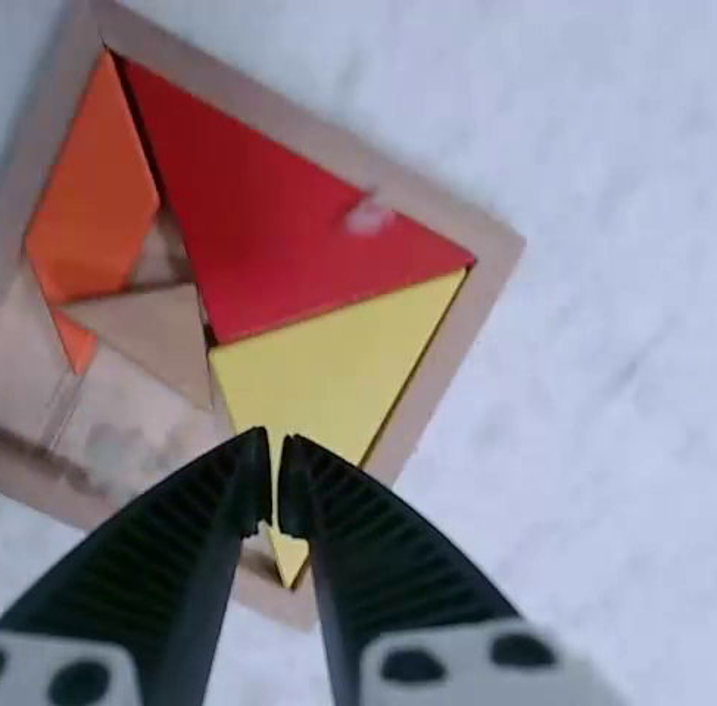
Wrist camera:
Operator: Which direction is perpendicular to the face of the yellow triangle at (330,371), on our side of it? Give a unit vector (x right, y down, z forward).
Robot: [0.16, 0.24, -0.96]
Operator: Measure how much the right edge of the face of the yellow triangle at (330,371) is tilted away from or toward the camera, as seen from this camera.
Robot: 7° away
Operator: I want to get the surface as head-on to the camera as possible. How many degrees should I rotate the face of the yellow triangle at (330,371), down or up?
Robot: turn it 16° up
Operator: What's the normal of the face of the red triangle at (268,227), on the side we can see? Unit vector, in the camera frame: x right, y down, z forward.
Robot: [0.15, 0.23, -0.96]
